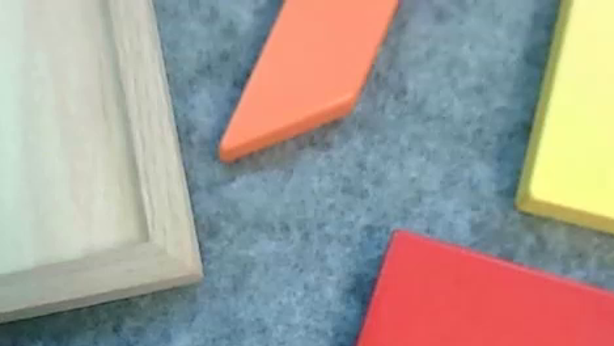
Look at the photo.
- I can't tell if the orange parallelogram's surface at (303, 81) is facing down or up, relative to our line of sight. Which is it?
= Up
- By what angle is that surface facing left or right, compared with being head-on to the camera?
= 0 deg
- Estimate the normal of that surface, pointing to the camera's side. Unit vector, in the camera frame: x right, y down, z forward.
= (0.01, -0.39, -0.92)
